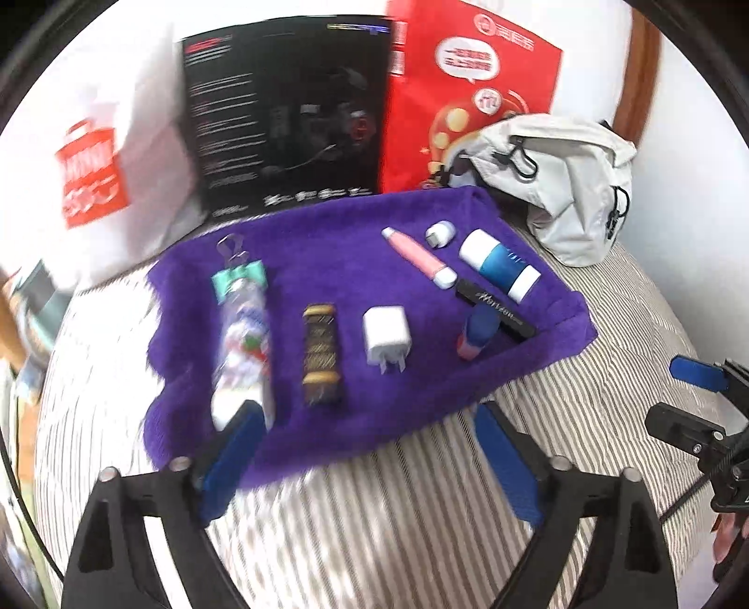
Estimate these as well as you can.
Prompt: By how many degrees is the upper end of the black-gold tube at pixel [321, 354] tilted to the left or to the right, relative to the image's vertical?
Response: 3 degrees to the left

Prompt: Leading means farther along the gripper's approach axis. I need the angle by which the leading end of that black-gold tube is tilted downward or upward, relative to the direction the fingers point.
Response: 39 degrees upward

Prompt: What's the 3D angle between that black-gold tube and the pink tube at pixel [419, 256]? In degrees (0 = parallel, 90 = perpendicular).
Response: 30 degrees

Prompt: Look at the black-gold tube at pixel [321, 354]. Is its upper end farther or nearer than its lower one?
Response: farther

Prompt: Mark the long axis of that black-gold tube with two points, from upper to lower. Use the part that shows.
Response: [319, 303] and [324, 405]

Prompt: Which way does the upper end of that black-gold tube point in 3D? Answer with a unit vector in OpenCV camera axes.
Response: (-0.14, -0.77, 0.63)

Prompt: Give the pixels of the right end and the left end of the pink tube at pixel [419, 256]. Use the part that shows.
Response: [453, 283] and [383, 230]

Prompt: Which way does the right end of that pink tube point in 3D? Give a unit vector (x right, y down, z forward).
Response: (0.62, 0.61, -0.50)

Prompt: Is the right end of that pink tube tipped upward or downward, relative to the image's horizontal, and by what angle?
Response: 38 degrees downward

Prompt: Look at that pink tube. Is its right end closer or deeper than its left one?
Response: closer

